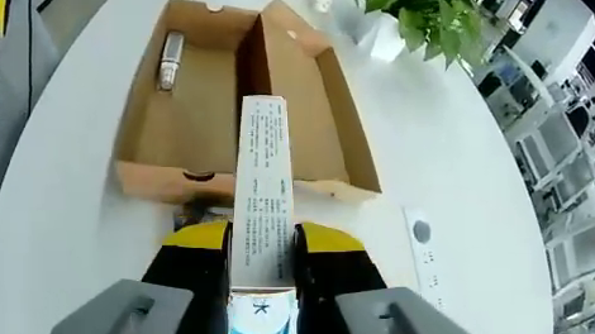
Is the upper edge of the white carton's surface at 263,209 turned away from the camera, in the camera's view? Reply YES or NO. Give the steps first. Normal (right, down, forward): x=0.19, y=-0.54, z=-0.82
Result: YES
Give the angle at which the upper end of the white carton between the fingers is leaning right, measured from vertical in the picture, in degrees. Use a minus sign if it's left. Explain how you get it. Ends: upper 267,96; lower 259,293
Result: 2
